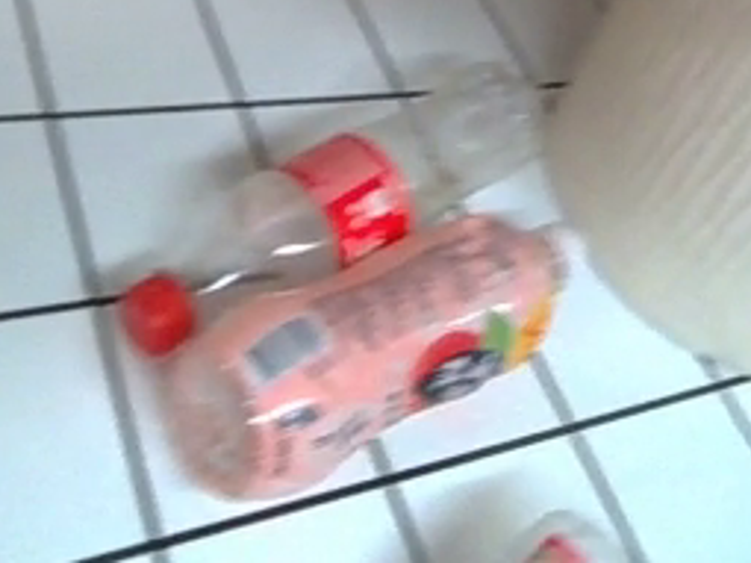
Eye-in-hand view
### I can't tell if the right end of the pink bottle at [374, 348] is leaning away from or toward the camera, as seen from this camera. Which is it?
Away.

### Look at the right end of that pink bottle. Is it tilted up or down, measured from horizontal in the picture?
Up.

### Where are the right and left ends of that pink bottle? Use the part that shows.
[561, 253] and [175, 449]

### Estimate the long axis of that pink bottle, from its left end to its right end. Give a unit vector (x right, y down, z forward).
x=0.75, y=-0.32, z=0.58

